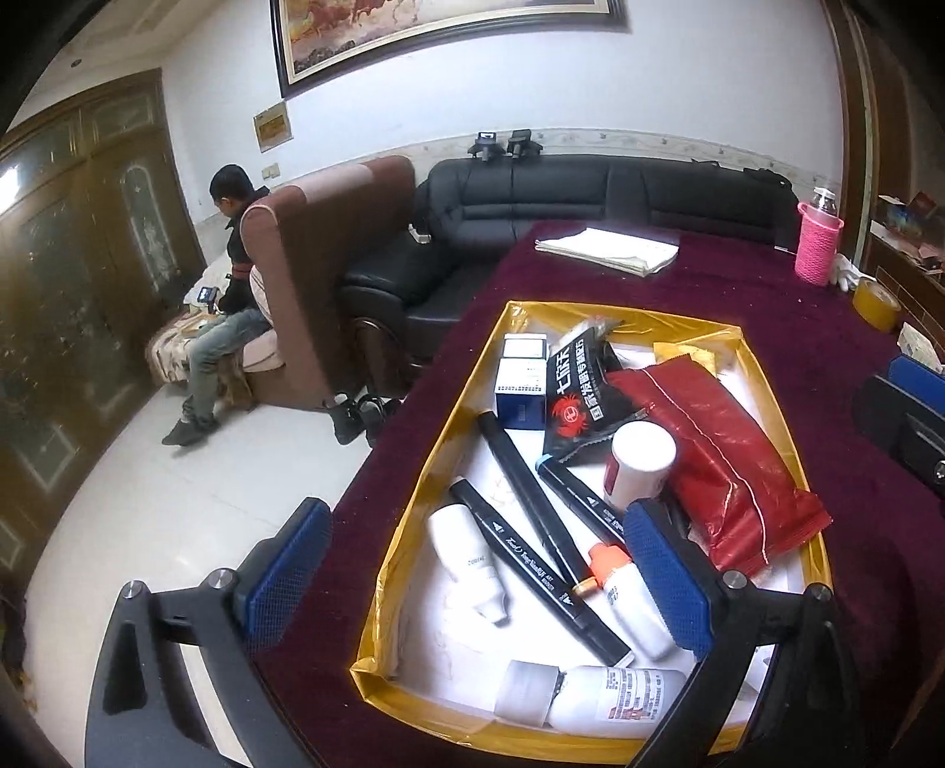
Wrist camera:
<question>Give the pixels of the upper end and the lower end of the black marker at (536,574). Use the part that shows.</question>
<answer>(455,482) and (620,661)</answer>
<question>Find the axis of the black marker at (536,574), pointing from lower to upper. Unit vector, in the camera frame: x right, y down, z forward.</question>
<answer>x=-0.55, y=-0.47, z=0.69</answer>
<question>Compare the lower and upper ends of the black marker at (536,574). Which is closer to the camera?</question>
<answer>the lower end</answer>
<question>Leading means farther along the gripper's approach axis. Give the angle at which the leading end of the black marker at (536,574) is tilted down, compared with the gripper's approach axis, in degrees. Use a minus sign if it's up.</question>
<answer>-21</answer>
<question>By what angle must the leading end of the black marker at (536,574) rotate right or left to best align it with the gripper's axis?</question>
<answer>turn it right by 35 degrees</answer>
